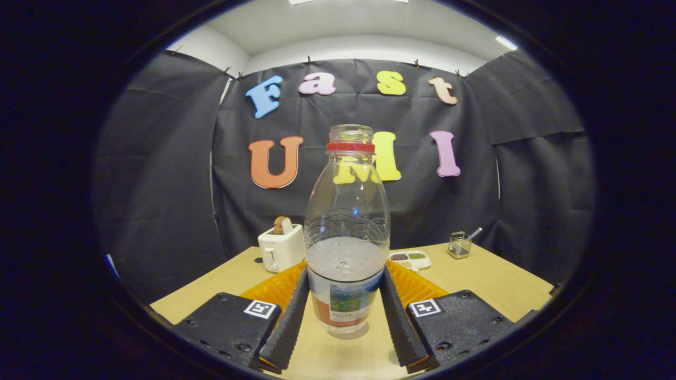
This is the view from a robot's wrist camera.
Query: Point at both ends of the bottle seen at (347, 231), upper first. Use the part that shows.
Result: (355, 124) and (337, 334)
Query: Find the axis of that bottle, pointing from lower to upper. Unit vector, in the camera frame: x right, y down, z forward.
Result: [0.07, -1.00, 0.04]
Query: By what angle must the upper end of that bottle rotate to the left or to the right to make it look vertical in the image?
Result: Turn it to the left by 5 degrees.
